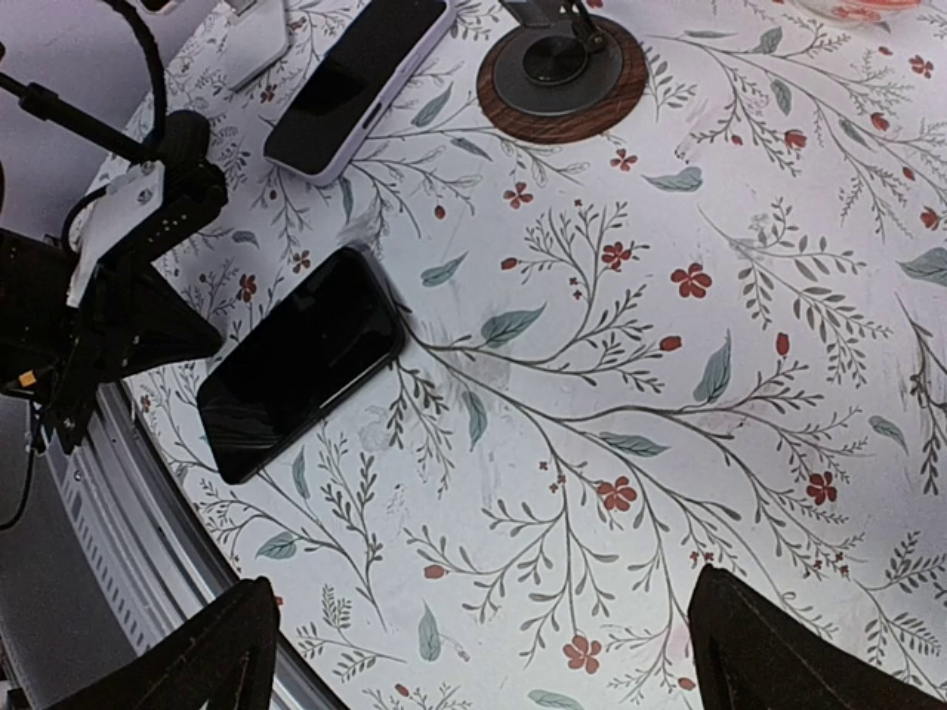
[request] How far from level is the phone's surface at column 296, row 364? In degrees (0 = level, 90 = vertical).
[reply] 1°
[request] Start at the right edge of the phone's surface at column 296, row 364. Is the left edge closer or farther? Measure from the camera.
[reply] farther
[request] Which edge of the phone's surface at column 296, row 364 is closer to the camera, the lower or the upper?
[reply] lower
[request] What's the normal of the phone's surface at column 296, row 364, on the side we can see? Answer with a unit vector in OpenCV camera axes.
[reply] (-0.35, -0.16, -0.92)
